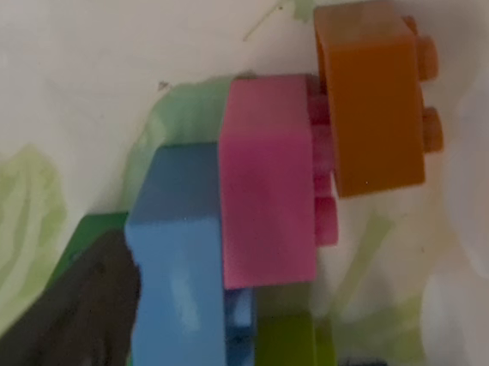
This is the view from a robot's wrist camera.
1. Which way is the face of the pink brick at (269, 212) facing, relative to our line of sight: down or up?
Down.
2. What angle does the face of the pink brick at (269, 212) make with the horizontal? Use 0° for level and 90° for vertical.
2°.
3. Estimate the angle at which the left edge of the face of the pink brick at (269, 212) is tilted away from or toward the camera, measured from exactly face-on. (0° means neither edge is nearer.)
Away by 2°.
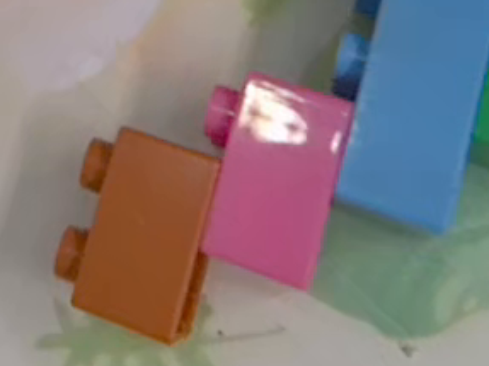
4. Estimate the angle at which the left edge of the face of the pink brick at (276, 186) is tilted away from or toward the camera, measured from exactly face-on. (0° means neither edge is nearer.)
Away by 3°.
